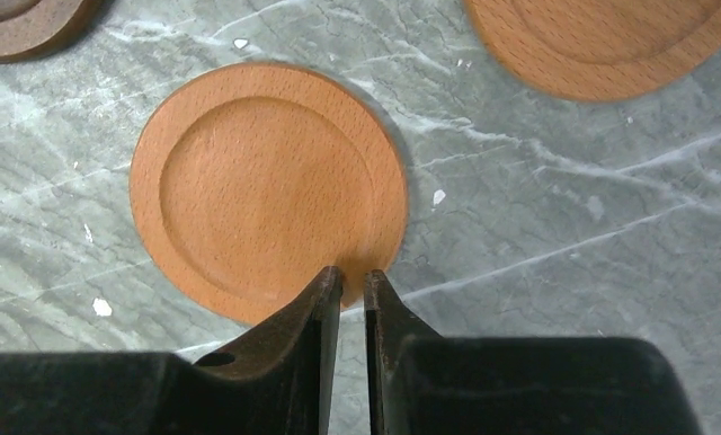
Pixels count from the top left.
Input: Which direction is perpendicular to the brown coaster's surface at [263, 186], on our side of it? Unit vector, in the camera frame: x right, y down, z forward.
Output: [-0.01, 0.35, -0.94]
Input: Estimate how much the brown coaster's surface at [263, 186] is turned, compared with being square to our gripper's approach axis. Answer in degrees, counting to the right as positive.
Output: 0
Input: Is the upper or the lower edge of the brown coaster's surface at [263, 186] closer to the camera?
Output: The upper edge
